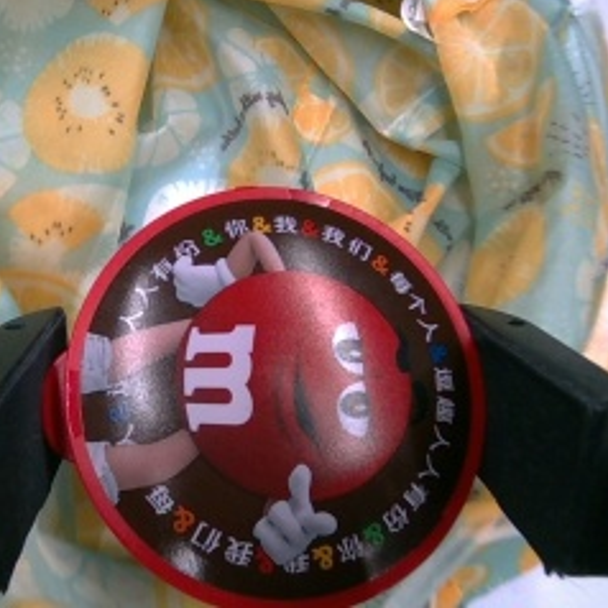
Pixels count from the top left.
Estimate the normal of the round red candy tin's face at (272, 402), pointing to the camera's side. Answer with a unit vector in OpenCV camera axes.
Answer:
[0.22, -0.16, -0.96]
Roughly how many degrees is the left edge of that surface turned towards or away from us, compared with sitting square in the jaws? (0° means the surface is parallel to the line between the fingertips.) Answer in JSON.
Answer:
{"direction": "towards", "degrees": 3}
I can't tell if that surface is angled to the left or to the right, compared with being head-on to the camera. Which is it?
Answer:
Right.
